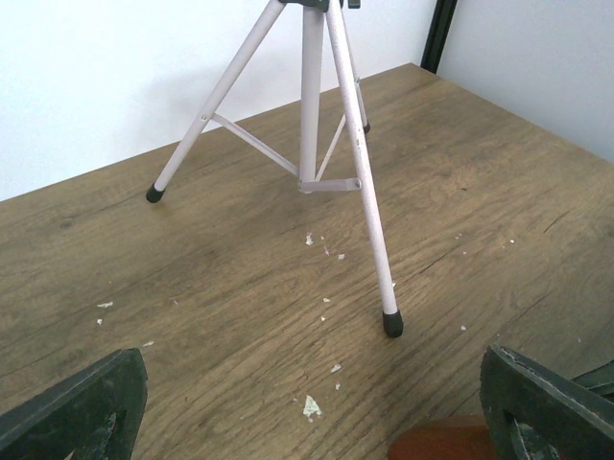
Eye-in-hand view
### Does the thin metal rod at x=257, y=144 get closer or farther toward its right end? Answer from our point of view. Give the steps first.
Ends: right x=299, y=173; left x=213, y=114
Axis, left to right (right, down, forward): [0.76, 0.46, 0.46]
Result: Farther

